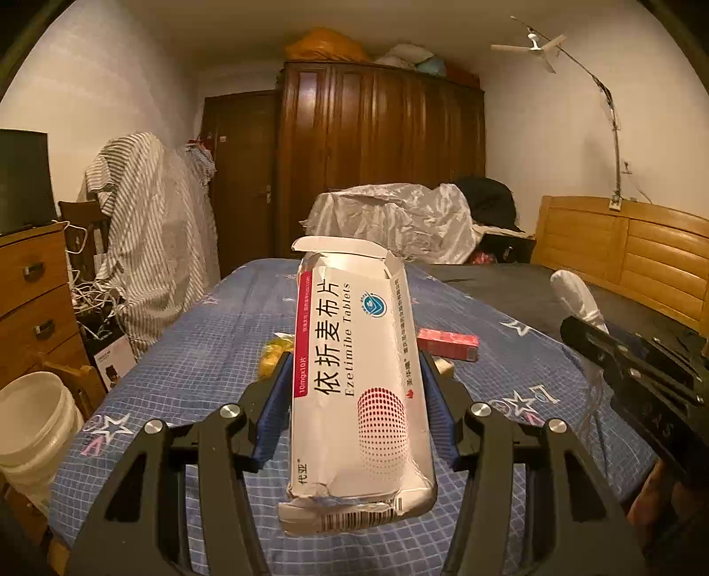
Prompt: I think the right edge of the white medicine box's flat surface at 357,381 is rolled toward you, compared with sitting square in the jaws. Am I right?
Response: no

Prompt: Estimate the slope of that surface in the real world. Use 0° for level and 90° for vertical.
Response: 37 degrees

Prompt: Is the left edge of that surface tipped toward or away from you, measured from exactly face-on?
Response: toward

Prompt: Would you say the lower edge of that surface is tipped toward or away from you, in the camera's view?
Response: toward

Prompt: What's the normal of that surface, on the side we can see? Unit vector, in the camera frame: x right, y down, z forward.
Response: (0.33, -0.60, -0.73)

